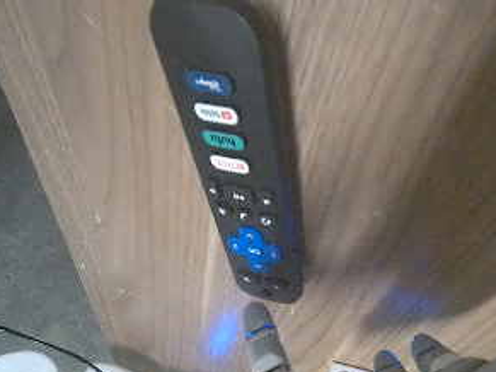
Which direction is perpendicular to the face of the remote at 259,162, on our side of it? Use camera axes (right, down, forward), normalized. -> (-0.36, 0.61, -0.70)
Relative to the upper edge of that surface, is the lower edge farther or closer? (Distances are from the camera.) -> farther
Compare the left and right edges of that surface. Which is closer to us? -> right
